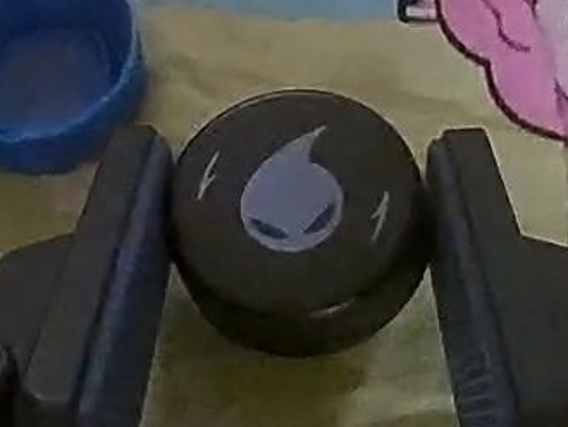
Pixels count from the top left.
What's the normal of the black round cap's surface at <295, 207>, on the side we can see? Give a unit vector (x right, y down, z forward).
[-0.10, -0.43, -0.90]
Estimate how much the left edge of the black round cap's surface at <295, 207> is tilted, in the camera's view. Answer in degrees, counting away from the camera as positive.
6
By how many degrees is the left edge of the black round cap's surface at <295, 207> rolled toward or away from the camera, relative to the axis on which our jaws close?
5 deg away
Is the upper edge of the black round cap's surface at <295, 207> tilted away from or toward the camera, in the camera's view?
Away
